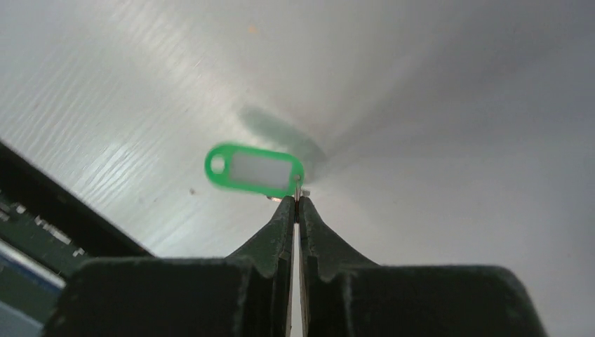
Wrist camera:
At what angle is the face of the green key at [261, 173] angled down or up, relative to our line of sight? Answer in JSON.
{"direction": "down", "degrees": 2}
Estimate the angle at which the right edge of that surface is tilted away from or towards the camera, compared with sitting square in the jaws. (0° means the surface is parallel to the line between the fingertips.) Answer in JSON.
{"direction": "away", "degrees": 2}
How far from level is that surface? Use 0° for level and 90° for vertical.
30°
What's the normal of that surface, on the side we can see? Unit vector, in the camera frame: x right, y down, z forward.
x=0.04, y=0.02, z=-1.00
